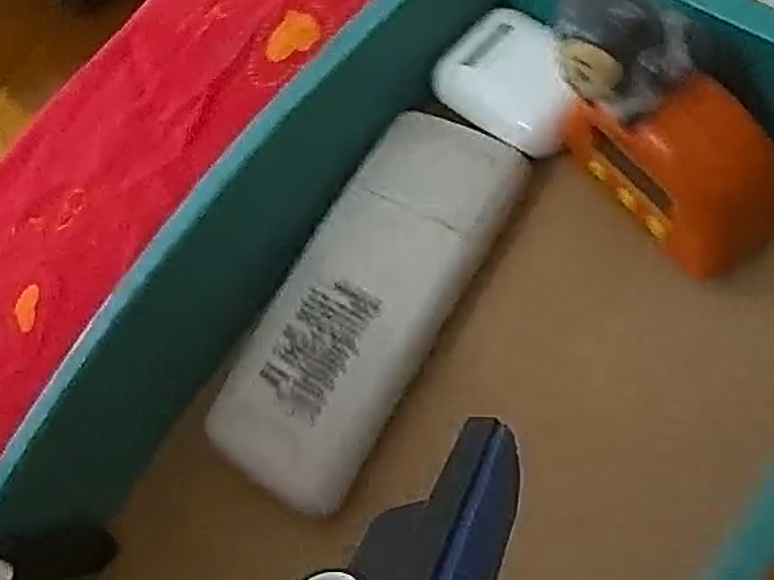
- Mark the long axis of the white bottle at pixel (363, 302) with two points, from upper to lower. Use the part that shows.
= (477, 124) and (258, 485)
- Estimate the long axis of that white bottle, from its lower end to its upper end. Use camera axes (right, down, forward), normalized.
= x=0.52, y=-0.84, z=0.17
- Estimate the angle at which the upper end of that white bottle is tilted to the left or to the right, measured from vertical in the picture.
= Right by 31 degrees.
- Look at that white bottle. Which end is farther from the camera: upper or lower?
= Upper.
